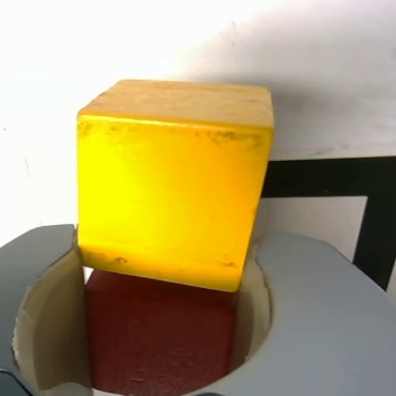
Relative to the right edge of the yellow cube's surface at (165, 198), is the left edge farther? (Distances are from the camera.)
Yes.
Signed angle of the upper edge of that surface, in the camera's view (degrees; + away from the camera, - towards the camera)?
-17
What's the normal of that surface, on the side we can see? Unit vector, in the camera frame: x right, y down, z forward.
(-0.09, 0.29, -0.95)
